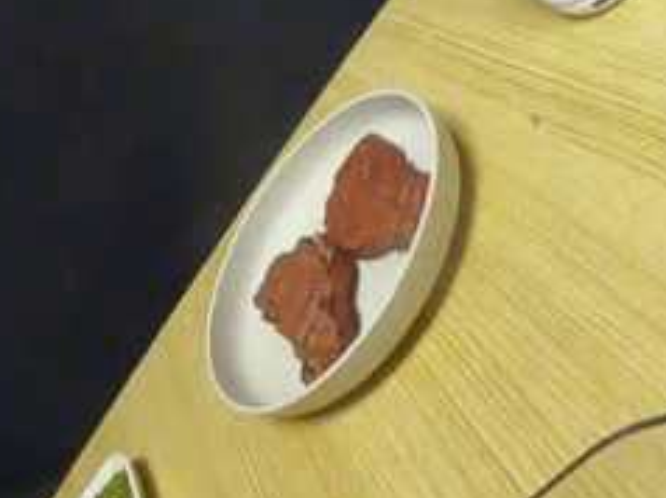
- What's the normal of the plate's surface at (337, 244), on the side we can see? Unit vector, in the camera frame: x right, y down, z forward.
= x=-0.77, y=-0.38, z=-0.51
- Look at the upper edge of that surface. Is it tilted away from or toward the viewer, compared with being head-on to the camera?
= away from the viewer
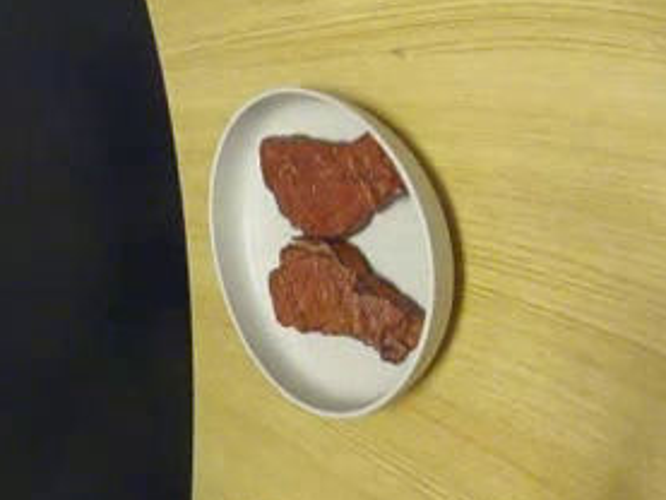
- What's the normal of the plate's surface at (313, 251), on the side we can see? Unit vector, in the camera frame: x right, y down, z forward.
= x=-0.77, y=0.13, z=-0.62
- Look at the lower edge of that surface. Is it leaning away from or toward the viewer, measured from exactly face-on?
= away from the viewer
